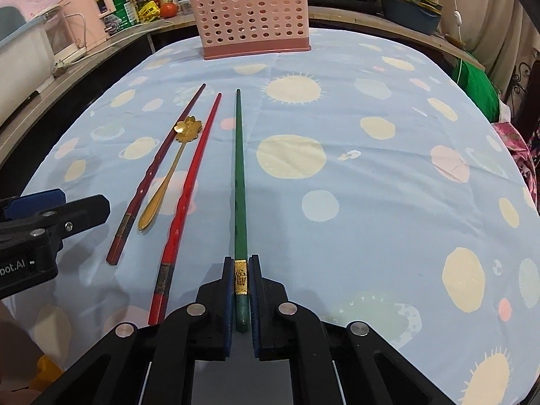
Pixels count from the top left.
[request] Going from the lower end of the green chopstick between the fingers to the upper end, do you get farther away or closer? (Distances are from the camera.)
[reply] Farther away
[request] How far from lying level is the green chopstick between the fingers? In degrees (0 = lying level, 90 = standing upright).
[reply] 3 degrees
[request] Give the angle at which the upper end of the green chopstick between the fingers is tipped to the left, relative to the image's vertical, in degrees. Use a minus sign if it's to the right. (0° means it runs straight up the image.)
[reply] 1
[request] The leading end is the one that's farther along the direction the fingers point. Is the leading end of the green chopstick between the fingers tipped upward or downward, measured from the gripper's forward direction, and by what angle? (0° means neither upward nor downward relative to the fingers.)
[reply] Up by 38 degrees
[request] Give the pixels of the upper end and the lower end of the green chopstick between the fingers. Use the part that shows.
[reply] (238,89) and (242,332)
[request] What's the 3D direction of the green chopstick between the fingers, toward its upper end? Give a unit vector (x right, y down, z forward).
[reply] x=-0.09, y=-0.78, z=0.62
